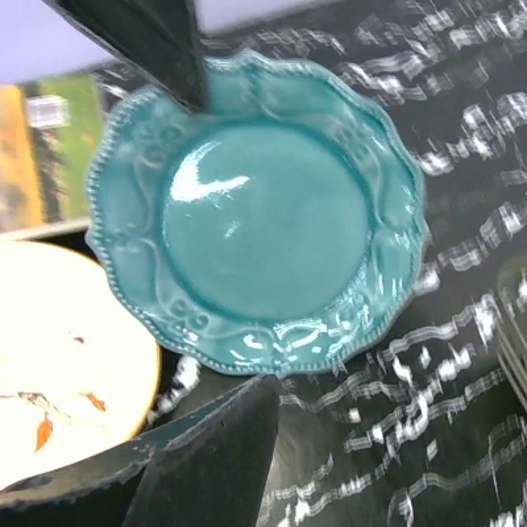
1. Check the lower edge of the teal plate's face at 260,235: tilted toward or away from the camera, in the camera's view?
away from the camera
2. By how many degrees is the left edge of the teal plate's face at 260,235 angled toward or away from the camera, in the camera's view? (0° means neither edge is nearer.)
5° away from the camera
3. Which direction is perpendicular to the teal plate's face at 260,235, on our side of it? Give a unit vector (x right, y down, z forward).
[-0.07, 0.32, -0.95]
